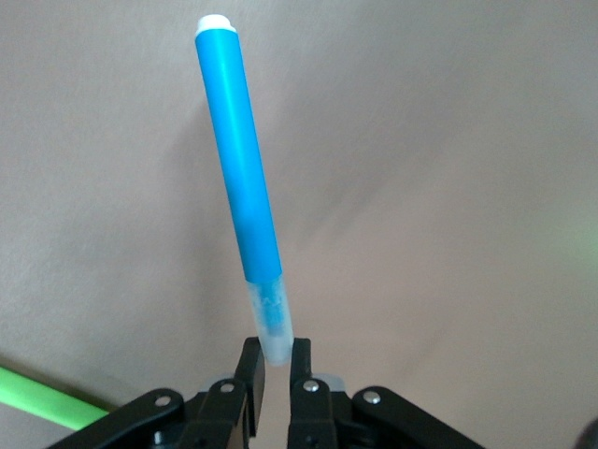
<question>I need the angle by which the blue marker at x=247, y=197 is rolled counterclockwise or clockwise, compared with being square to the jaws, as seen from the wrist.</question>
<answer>Counterclockwise by 8 degrees.</answer>
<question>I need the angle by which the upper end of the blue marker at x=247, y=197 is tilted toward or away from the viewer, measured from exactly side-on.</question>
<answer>Toward the viewer by 13 degrees.</answer>
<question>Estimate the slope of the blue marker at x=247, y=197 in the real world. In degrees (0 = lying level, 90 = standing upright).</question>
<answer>1 degree.</answer>
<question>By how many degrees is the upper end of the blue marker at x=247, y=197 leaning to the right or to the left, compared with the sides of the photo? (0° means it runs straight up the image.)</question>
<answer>To the left by 11 degrees.</answer>
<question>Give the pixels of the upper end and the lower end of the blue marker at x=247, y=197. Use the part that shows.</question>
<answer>x=213, y=14 and x=280, y=364</answer>
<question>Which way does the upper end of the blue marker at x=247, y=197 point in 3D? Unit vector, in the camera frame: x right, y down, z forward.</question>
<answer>(-0.15, -0.95, -0.28)</answer>
